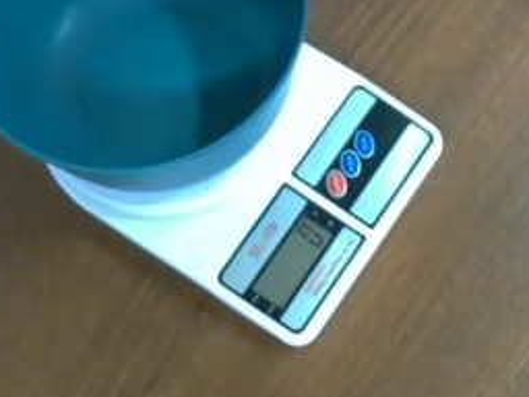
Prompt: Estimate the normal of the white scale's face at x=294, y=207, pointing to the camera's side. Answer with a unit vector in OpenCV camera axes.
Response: (-0.04, -0.33, -0.94)

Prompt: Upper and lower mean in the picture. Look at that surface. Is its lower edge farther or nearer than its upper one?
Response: nearer

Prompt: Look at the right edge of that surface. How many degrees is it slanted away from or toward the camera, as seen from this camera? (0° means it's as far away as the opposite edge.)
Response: 0°

